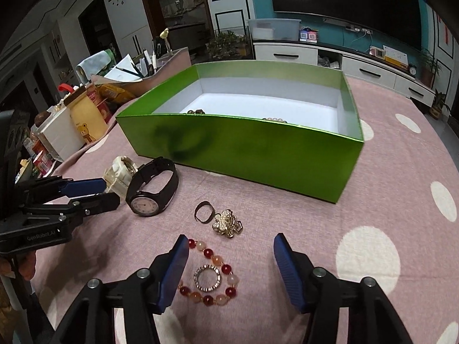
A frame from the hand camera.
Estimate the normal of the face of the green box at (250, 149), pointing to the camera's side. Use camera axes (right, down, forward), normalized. (-0.41, 0.71, -0.57)
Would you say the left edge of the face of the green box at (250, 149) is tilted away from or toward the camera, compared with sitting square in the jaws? Away.
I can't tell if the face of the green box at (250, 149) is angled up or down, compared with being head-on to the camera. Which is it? Down.
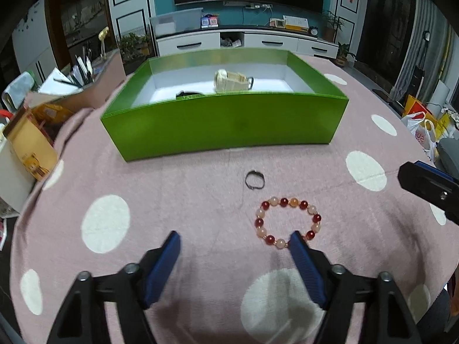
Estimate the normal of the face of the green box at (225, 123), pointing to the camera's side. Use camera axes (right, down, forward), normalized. (0.10, 0.79, -0.60)
